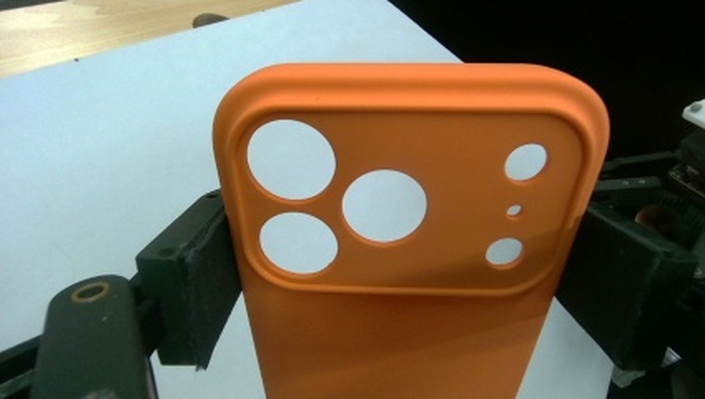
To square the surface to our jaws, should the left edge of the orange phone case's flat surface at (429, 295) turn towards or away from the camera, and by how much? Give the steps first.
Normal (right, down, forward): x=-0.03, y=0.44, z=-0.90
Line between the fingertips: x=1.00, y=0.00, z=0.00
Result: Turn it 2° towards the camera
